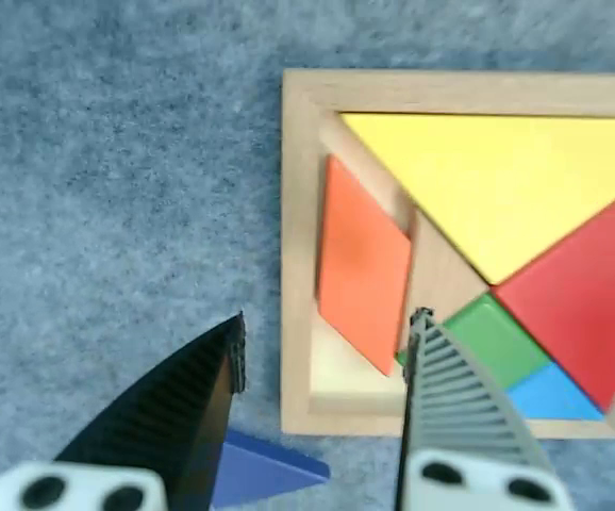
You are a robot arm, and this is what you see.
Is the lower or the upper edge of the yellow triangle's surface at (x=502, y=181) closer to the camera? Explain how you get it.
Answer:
Normal (right, down, forward): (0.05, 0.39, -0.92)
Result: Upper.
